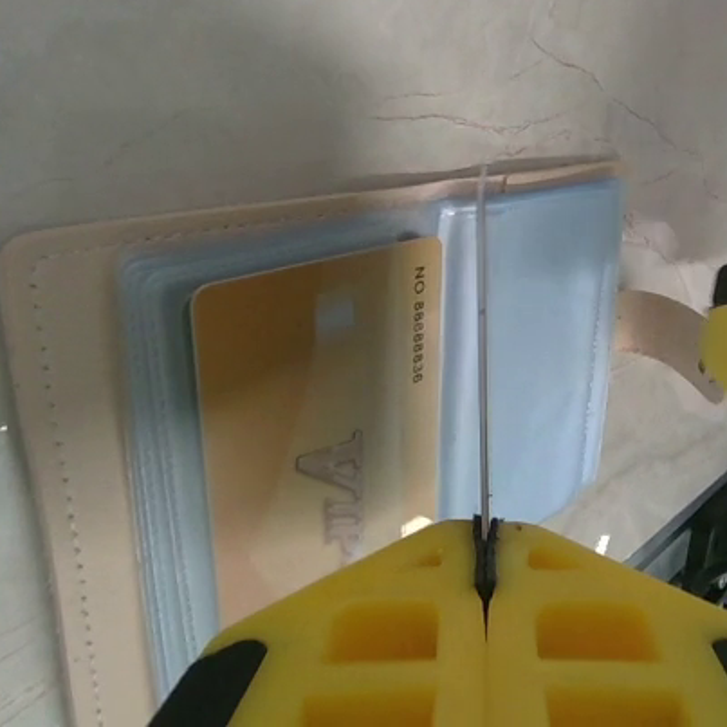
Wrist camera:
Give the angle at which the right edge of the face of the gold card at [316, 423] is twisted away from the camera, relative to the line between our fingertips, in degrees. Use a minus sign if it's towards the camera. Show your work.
Normal (right, down, forward): x=0.64, y=0.30, z=-0.71
Line between the fingertips: x=0.99, y=0.00, z=-0.17
Result: 48
